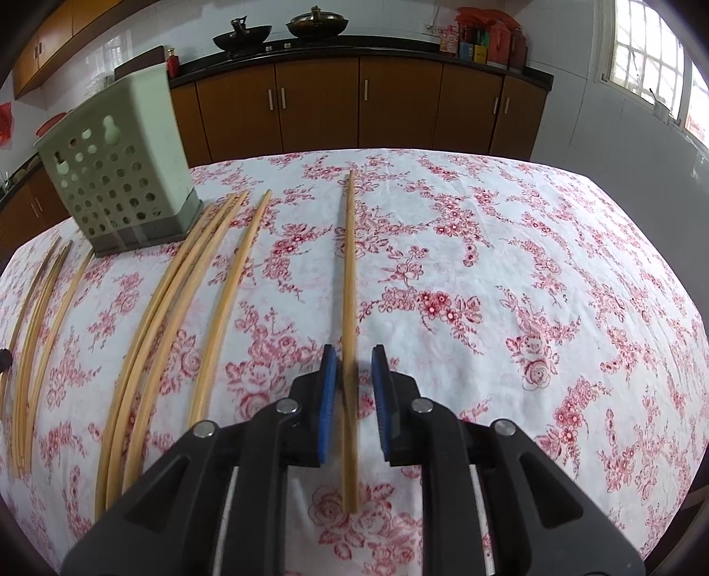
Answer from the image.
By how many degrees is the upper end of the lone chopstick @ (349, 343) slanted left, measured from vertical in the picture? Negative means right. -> 0
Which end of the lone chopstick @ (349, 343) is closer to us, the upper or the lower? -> lower
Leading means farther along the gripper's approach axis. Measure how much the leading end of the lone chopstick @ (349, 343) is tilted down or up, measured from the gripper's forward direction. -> up by 36°
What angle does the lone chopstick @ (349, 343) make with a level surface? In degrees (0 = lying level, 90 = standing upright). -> 1°
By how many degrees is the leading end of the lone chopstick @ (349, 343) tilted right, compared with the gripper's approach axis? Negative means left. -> -1
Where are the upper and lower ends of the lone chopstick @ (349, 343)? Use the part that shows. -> (350, 170) and (350, 513)
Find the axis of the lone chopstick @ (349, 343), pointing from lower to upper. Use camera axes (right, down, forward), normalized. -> (-0.01, -0.77, 0.64)
